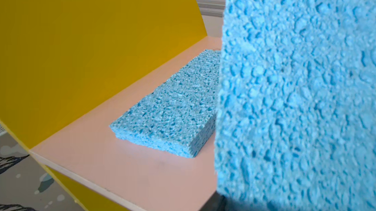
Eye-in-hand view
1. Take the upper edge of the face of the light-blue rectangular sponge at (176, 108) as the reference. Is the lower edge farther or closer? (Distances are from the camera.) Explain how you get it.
Normal (right, down, forward): [-0.32, -0.75, -0.57]
Result: closer
